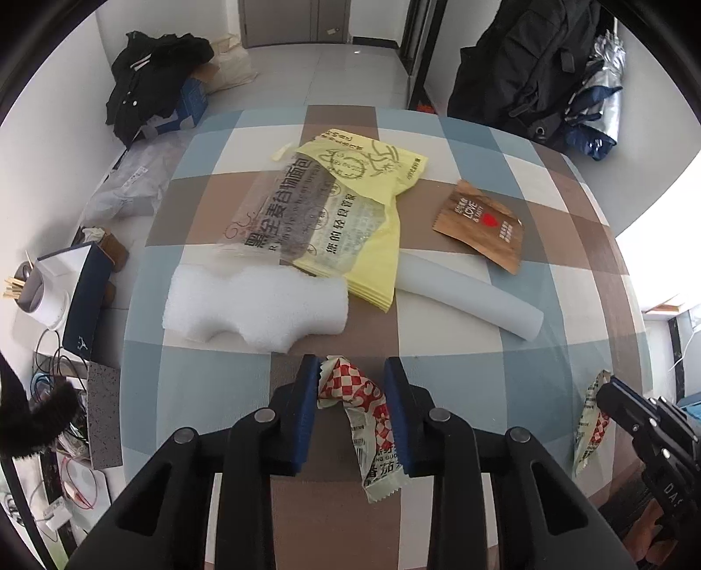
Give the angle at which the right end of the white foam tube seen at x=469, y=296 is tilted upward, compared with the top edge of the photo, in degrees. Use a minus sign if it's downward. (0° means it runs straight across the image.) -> -23
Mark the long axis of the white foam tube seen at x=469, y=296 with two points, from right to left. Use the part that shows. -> x=540, y=328 and x=395, y=266
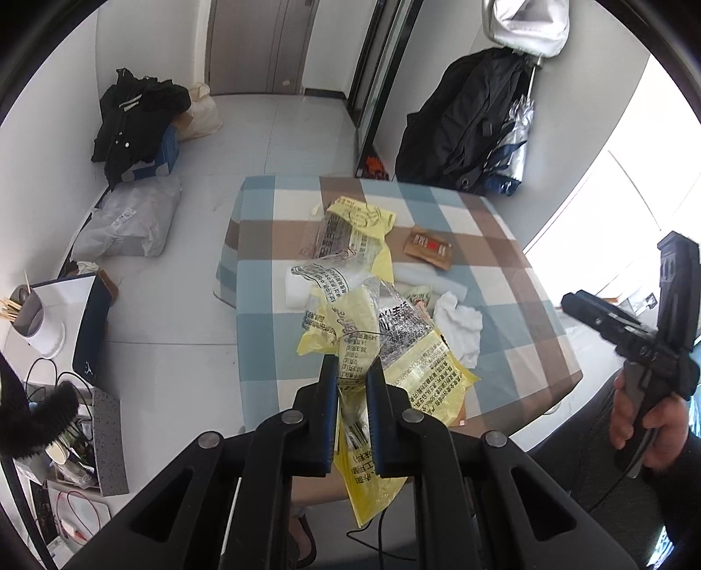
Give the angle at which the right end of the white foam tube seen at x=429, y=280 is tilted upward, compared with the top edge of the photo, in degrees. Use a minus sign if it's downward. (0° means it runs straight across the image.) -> -16
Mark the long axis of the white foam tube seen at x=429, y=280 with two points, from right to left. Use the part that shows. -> x=467, y=291 and x=391, y=269
